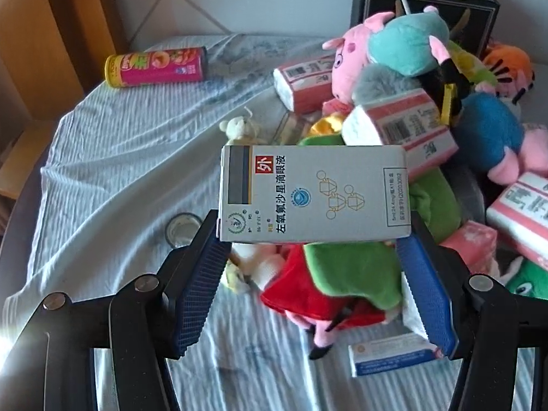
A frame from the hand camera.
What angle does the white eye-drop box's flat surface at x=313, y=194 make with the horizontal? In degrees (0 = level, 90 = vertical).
21°
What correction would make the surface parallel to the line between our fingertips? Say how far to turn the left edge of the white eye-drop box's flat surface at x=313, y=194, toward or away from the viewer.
turn it away from the viewer by 4°
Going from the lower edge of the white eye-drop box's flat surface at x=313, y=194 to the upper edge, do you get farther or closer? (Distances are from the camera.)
farther
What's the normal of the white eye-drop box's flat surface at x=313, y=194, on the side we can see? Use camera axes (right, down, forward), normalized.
(-0.04, -0.18, -0.98)
